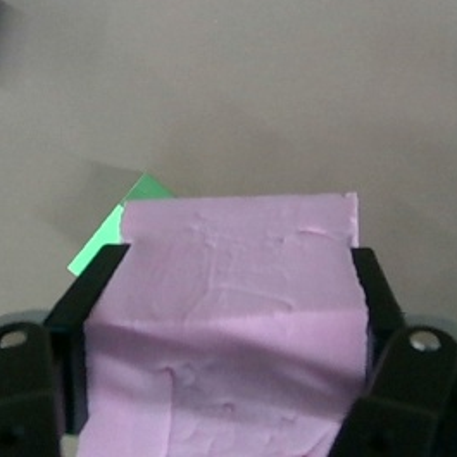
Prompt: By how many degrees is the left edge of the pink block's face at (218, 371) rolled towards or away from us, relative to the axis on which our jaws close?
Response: 3° towards

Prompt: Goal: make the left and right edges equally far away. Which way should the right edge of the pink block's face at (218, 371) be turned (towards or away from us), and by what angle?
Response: turn it 2° away from us

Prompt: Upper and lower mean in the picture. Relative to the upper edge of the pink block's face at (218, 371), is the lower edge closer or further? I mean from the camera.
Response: further

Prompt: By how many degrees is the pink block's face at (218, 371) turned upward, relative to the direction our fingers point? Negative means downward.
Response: -2

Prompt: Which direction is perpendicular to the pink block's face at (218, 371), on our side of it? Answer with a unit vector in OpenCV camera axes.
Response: x=-0.02, y=0.37, z=-0.93

